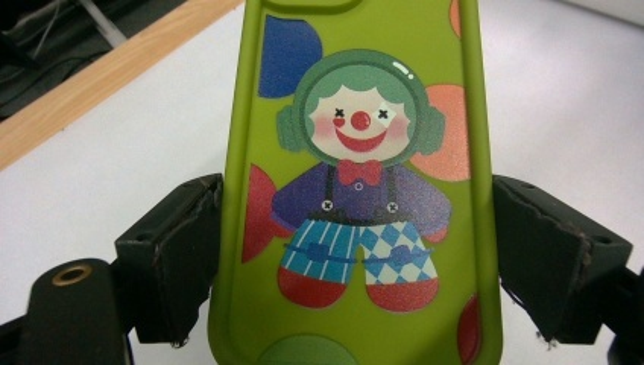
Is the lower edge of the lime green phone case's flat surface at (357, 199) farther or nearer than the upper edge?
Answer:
Nearer
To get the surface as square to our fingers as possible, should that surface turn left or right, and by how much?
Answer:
Turn it right by 2 degrees
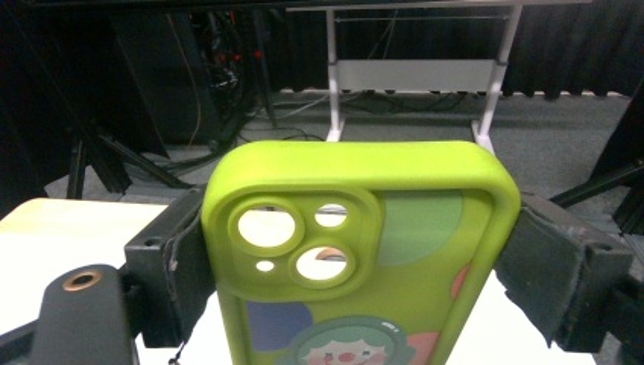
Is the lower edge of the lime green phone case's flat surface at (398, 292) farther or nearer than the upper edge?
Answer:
Farther
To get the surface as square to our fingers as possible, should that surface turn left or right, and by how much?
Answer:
Turn it left by 4 degrees
